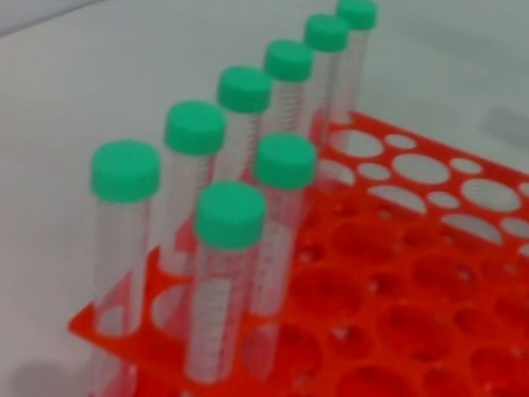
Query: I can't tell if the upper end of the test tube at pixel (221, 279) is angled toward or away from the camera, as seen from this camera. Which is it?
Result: toward
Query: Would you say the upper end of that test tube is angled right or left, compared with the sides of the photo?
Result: right
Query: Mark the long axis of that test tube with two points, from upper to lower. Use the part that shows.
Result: (235, 181) and (205, 384)
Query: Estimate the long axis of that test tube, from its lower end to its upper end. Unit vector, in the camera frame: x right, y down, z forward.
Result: x=0.13, y=-0.81, z=-0.58
